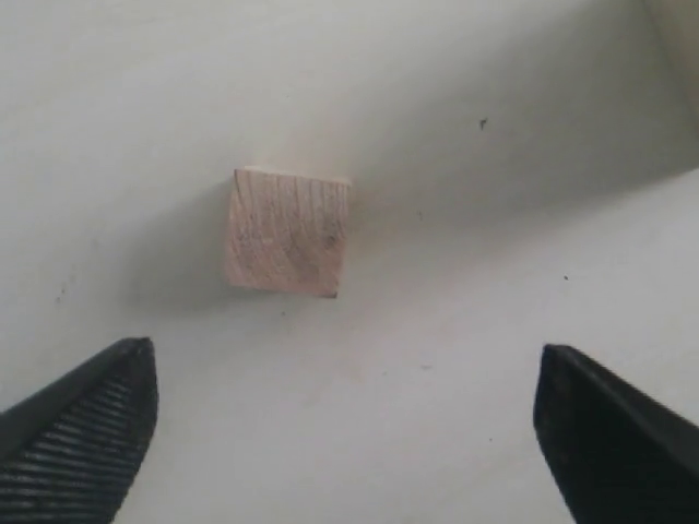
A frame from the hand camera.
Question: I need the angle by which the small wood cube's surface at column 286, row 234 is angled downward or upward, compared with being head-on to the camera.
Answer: Downward by 7°.

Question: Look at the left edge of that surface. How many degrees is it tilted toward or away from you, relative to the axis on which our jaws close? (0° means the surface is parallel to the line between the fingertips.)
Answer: 0°.

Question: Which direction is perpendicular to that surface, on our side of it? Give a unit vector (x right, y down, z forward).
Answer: (0.00, 0.17, -0.99)

